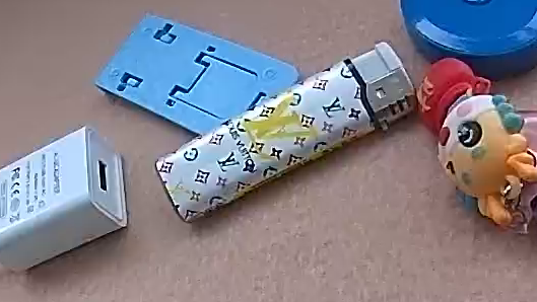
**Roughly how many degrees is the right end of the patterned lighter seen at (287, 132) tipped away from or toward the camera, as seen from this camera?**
toward by 2°

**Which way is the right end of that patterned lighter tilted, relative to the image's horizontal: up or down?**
up

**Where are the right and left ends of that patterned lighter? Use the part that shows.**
(407, 72) and (168, 197)

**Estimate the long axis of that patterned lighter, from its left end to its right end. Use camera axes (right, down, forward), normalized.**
(0.87, -0.48, -0.07)

